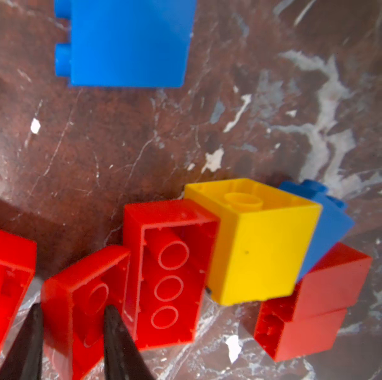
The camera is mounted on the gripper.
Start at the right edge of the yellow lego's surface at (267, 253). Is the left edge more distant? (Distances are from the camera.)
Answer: No.
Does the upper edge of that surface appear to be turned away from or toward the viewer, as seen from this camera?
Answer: Toward the viewer.
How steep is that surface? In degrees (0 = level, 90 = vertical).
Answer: 1 degree.
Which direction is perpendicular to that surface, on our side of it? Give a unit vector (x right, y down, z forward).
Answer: (0.54, 0.33, -0.77)
